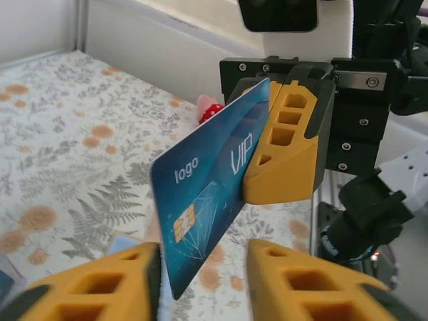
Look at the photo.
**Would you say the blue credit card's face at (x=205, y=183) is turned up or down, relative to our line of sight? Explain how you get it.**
Normal (right, down, forward): (0.86, 0.22, -0.46)
Result: down

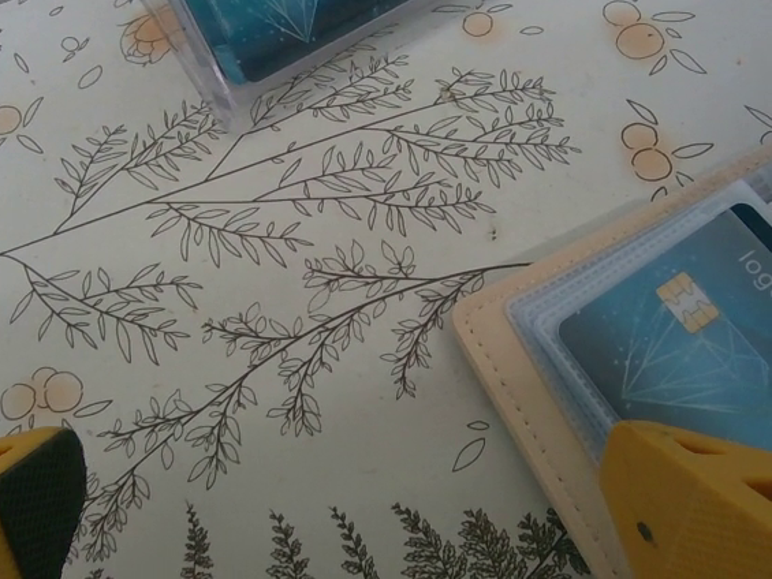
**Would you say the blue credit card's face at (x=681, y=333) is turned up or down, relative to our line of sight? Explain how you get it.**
Normal (right, down, forward): (0.06, -0.27, -0.96)
Result: up

